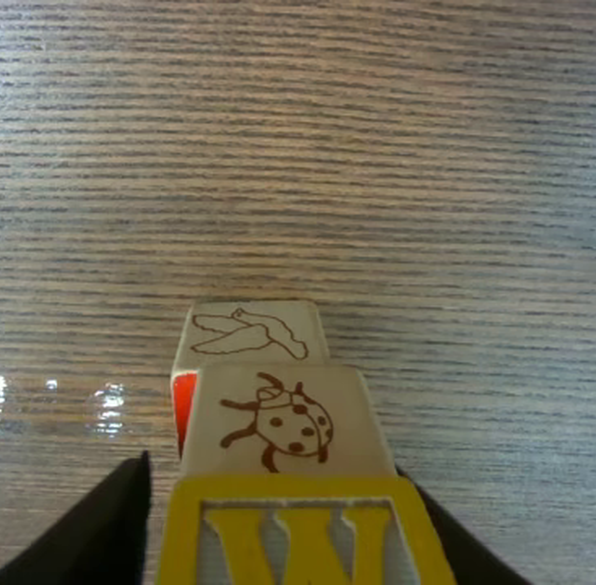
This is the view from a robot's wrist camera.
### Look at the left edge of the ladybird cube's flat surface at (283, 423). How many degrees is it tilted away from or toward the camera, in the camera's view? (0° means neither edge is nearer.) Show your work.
Normal (right, down, forward): (0.08, -0.89, -0.46)
Result: Toward by 6°.

